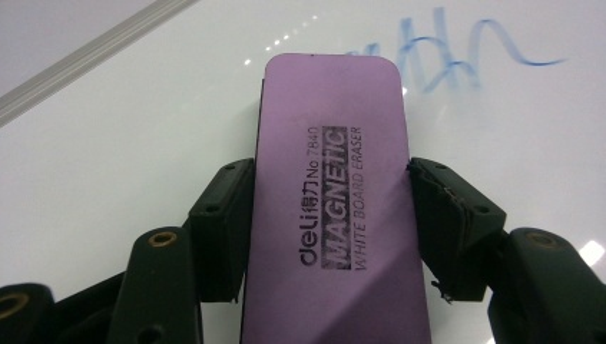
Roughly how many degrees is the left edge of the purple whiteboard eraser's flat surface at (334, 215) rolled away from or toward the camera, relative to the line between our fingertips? toward by 1 degree
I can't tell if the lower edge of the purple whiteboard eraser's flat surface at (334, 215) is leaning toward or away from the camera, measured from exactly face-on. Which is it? toward
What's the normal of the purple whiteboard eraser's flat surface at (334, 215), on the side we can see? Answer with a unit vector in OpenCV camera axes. (0.02, -0.38, -0.93)
